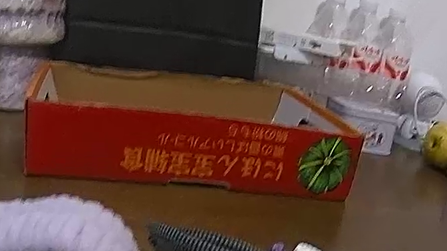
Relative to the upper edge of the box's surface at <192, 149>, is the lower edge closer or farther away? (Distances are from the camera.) farther away
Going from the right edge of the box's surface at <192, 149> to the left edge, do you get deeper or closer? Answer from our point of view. closer
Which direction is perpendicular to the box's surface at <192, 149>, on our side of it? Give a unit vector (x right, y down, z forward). x=0.24, y=0.32, z=-0.92
